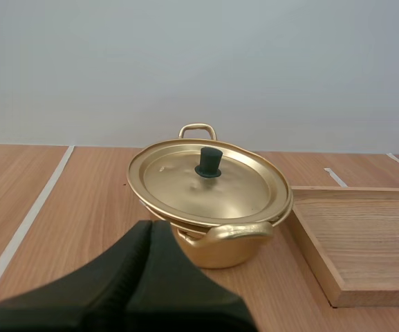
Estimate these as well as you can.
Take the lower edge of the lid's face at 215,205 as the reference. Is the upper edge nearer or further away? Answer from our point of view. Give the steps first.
Normal (right, down, forward): [0.10, -0.86, -0.49]
Result: Further away.
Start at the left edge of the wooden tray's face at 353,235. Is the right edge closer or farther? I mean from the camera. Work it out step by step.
Normal (right, down, forward): [0.09, -0.85, -0.51]
Result: Farther.
